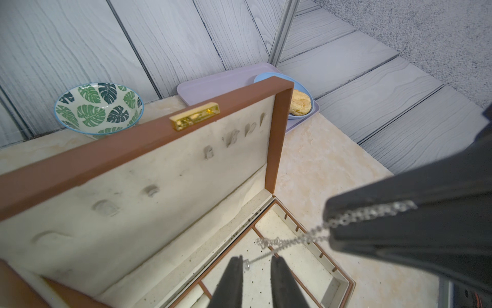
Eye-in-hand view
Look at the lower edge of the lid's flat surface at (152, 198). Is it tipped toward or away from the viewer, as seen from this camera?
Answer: away
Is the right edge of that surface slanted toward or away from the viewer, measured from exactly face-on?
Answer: away
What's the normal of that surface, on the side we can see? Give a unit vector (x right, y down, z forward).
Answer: x=0.71, y=0.50, z=-0.50
